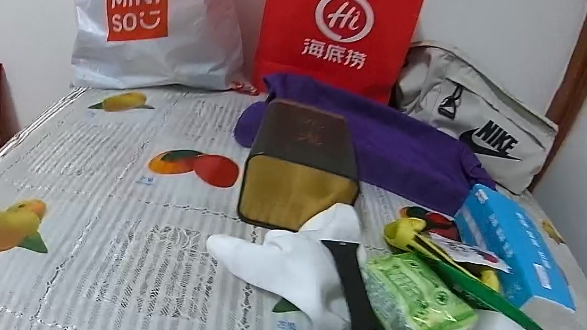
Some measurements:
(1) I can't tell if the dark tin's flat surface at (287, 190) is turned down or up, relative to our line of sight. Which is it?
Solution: down
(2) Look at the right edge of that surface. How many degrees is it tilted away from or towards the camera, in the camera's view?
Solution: towards by 7 degrees
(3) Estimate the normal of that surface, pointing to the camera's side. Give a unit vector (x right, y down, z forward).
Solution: x=-0.08, y=0.48, z=-0.87
